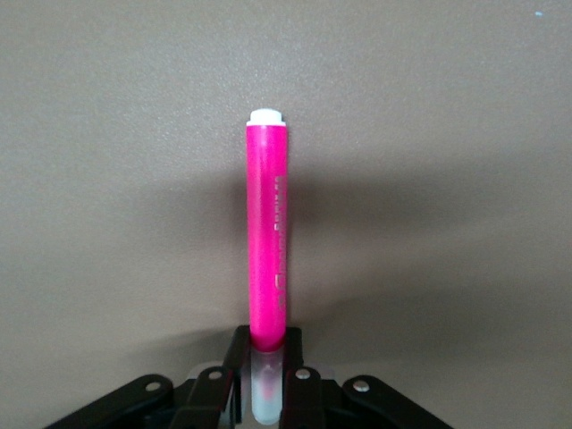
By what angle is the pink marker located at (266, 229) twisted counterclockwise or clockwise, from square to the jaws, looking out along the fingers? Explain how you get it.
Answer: Ends: lower (266, 351); upper (267, 109)
Axis, upper to lower (right, down, forward): x=-0.01, y=0.98, z=0.19
Fingers: x=0.01, y=-0.08, z=1.00
Result: 2° clockwise.
